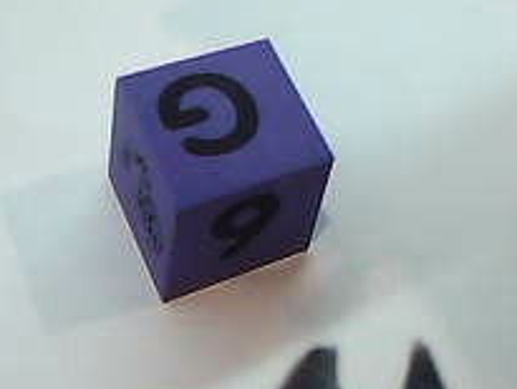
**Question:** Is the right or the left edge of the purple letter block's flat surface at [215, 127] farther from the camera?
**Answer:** right

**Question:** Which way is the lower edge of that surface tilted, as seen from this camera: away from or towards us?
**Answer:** towards

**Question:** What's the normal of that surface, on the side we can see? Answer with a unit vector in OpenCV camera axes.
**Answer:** [0.15, -0.54, -0.83]

